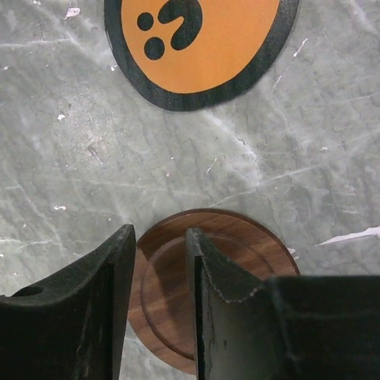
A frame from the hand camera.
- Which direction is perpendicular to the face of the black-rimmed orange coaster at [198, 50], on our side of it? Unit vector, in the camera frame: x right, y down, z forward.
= x=-0.13, y=0.20, z=-0.97
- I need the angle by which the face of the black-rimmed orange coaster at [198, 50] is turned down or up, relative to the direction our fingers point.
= up by 38°
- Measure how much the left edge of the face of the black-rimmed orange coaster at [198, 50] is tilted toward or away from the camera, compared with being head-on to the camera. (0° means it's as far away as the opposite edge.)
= away from the camera by 6°
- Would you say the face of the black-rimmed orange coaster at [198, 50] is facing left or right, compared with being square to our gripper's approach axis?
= left
